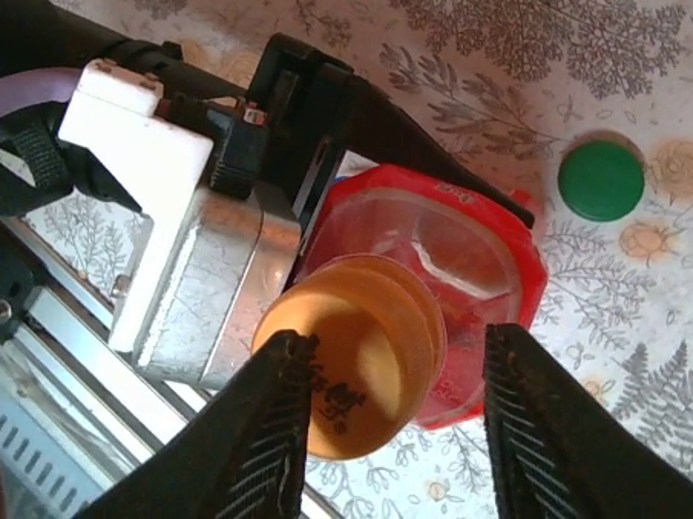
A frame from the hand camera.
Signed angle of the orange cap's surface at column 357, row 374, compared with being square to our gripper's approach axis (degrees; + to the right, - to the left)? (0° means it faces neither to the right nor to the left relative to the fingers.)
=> -26
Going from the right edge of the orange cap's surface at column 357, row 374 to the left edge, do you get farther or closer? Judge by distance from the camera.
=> farther
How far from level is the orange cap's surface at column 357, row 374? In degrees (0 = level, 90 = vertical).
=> 10 deg
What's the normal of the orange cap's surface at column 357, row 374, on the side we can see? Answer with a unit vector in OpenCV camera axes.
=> x=-0.45, y=0.04, z=-0.89
